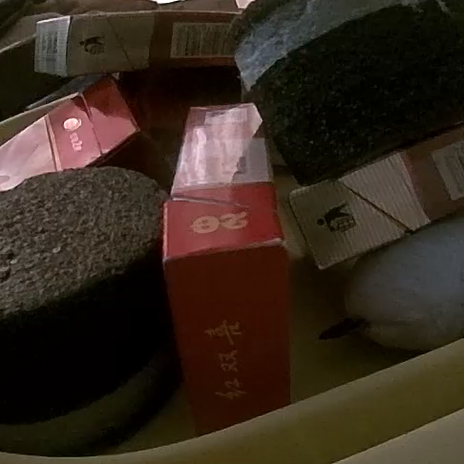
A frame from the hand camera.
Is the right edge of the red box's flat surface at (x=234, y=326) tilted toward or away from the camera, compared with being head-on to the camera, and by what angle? away by 2°
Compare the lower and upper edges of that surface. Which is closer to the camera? upper
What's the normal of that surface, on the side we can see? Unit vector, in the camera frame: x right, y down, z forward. [0.01, 0.40, -0.92]
